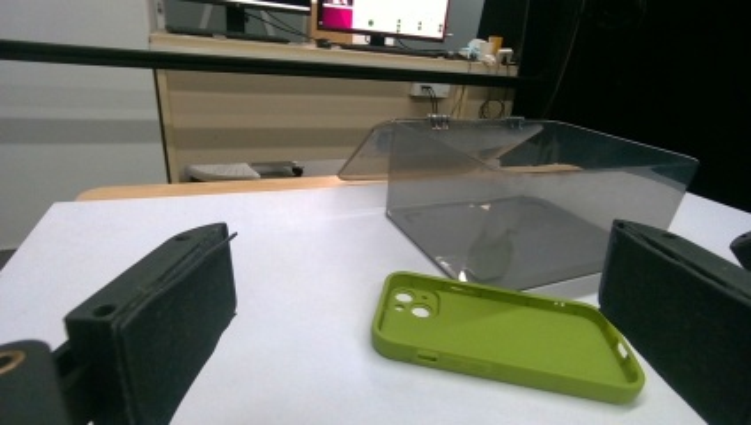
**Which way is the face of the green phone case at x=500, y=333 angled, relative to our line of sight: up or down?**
up

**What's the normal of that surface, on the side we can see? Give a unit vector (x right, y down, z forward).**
[0.06, -0.91, -0.42]

